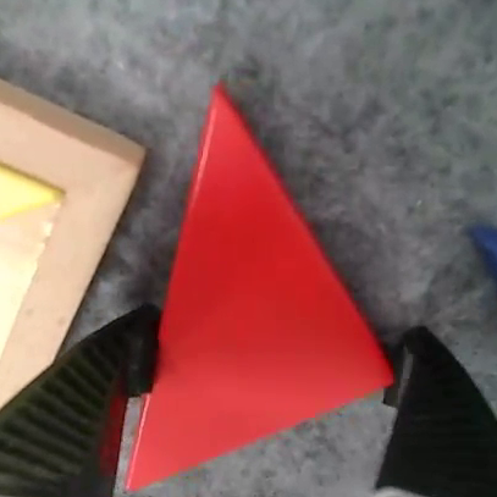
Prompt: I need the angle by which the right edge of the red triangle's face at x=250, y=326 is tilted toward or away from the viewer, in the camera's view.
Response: toward the viewer by 1°

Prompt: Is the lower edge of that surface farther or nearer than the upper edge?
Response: farther

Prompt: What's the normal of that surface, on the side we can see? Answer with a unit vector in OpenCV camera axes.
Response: x=-0.01, y=0.47, z=-0.88

